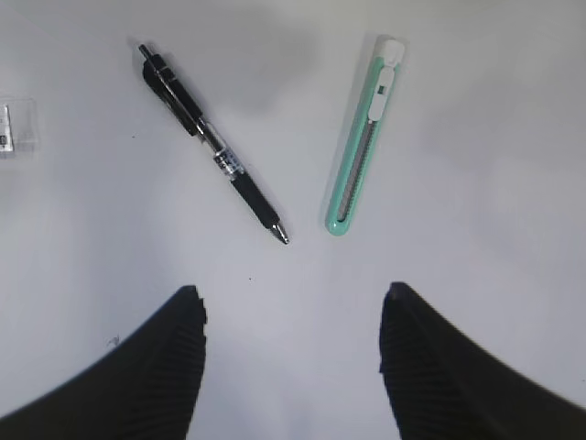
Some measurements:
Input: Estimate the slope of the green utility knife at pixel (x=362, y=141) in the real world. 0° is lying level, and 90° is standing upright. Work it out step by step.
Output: Ends: upper (x=394, y=39); lower (x=332, y=234)
Axis, lower to upper (right, down, forward): x=0.28, y=-0.94, z=-0.20
Up: x=0.15, y=0.18, z=-0.97
Result: 4°.
